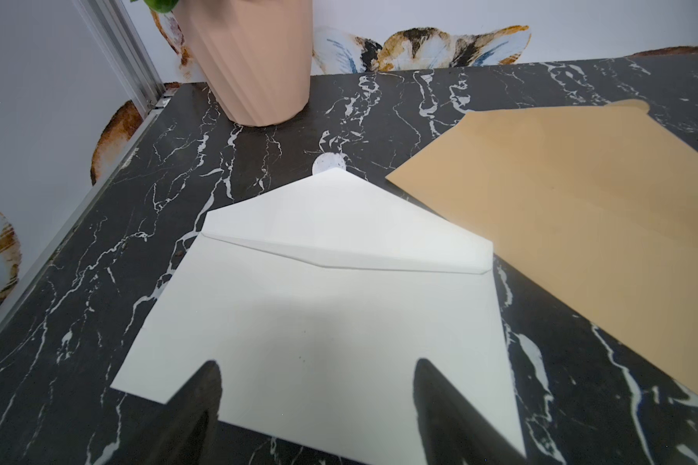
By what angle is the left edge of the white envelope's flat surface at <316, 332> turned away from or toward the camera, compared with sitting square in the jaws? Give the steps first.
Normal (right, down, forward): (0.01, -0.56, -0.83)
Line between the fingertips: (0.99, -0.01, 0.11)
Result: 5° away.
